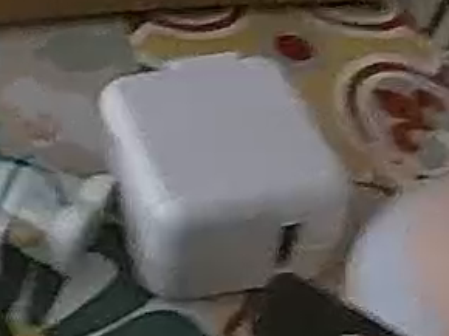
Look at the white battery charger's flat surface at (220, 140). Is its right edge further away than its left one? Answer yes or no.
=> Yes
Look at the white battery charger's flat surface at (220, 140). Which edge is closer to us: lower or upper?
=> Lower
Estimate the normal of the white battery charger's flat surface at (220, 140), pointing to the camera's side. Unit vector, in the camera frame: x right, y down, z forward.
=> [0.11, -0.69, -0.72]
